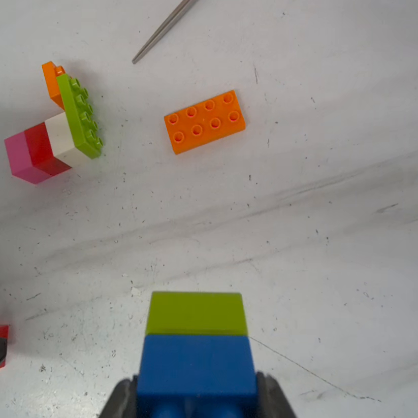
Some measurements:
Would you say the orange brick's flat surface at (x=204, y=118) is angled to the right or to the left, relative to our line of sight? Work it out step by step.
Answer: Normal (right, down, forward): [-0.13, -0.16, -0.98]
Result: to the left
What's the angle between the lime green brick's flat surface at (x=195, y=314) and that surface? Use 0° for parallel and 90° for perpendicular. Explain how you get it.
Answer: Normal (right, down, forward): [0.01, -0.90, -0.43]
Other normal: [-0.13, -0.16, -0.98]
Result: 56 degrees
